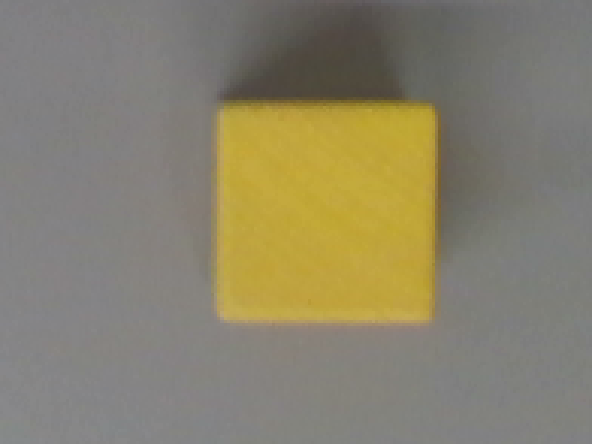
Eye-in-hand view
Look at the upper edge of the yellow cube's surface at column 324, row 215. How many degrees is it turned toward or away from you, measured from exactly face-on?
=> toward by 5 degrees
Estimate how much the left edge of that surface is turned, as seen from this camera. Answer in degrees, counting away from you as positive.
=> -6
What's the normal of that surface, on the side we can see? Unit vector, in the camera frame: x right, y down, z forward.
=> x=0.10, y=0.09, z=-0.99
